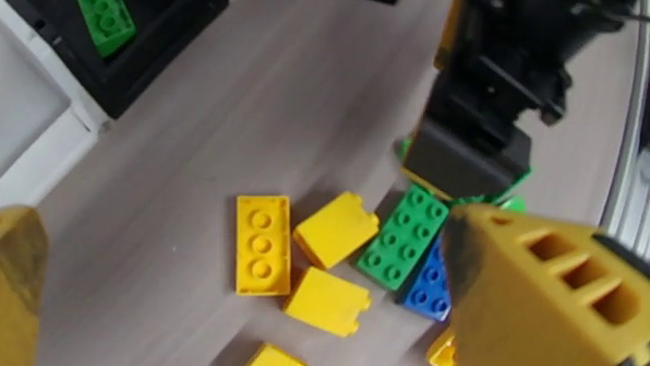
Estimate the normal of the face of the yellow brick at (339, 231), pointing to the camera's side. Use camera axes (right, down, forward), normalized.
(0.14, -0.25, -0.96)
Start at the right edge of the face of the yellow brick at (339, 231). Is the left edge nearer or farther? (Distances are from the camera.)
Nearer
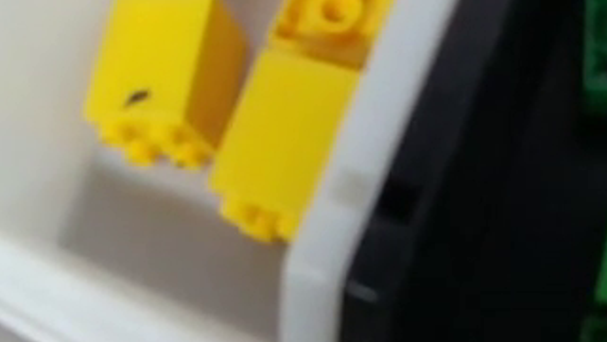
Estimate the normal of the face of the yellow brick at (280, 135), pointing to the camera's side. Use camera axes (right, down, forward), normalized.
(-0.30, -0.29, -0.91)
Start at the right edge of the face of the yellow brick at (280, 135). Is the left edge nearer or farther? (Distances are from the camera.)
Farther
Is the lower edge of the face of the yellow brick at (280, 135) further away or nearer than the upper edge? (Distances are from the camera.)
Nearer
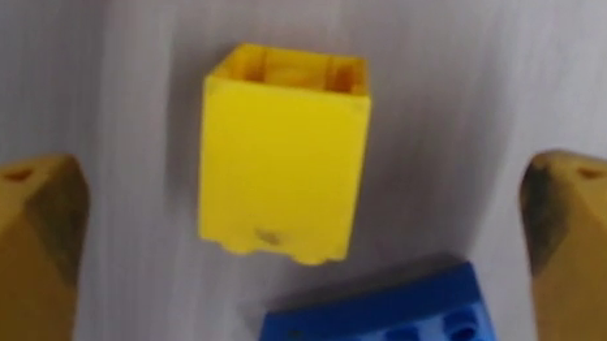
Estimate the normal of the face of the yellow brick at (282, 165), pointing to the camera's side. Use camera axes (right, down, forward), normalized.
(-0.08, 0.45, -0.89)
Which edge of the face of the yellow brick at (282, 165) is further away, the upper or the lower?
Lower
